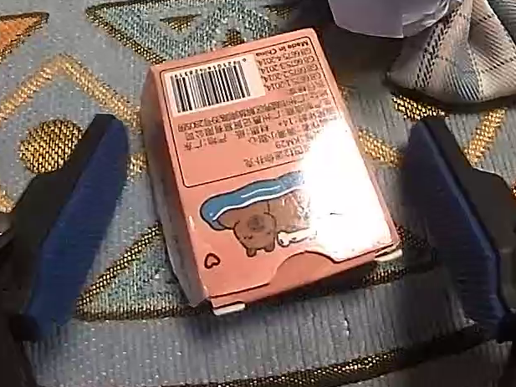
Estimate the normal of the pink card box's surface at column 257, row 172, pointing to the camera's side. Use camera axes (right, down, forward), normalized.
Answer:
(0.01, -0.26, -0.97)
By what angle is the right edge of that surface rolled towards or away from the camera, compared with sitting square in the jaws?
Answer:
1° away from the camera.
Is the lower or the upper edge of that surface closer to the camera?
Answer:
The lower edge.
